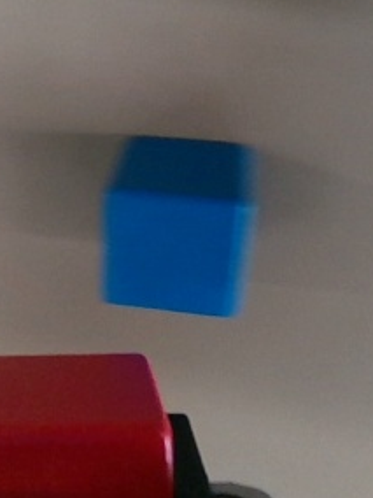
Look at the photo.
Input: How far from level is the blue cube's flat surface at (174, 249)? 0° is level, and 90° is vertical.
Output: 1 degree.
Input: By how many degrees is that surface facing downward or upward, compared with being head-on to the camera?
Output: 32 degrees down.
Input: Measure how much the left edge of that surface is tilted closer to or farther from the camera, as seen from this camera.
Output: 7 degrees farther.
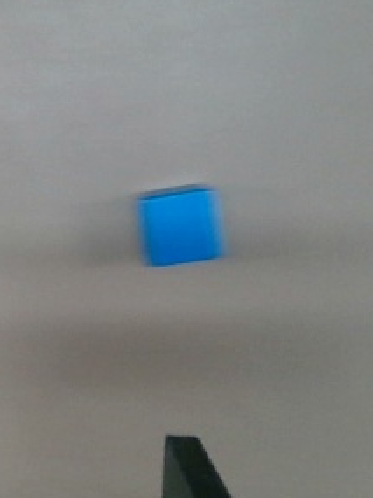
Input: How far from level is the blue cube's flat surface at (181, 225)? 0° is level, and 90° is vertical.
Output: 2 degrees.
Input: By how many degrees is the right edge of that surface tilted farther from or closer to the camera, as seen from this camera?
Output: 3 degrees farther.
